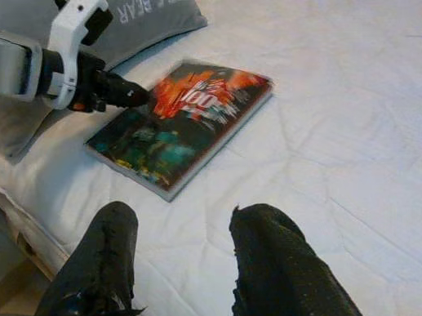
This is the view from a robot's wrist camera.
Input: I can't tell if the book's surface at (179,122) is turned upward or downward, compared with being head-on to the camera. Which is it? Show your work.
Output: Normal (right, down, forward): [-0.16, -0.69, -0.71]
Result: up
